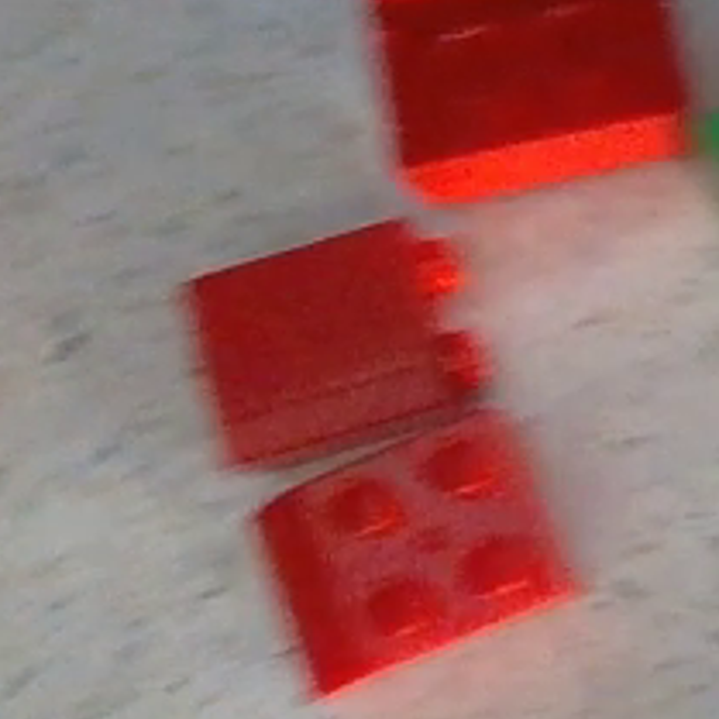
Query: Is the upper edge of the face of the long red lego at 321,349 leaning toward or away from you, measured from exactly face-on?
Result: away
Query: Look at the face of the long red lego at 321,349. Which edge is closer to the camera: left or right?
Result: the right edge
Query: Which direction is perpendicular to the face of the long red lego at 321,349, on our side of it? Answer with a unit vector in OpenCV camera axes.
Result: (-0.32, -0.16, -0.93)
